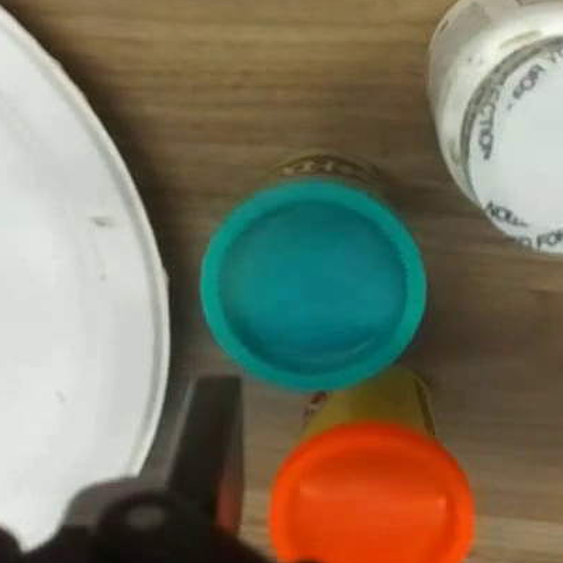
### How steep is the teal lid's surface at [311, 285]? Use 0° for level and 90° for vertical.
1°

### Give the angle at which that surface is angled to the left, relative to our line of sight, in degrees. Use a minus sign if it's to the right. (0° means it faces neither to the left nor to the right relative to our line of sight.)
3

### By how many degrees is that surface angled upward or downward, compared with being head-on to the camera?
23° down

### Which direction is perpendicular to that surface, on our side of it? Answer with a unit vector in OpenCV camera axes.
[-0.07, 0.39, -0.92]

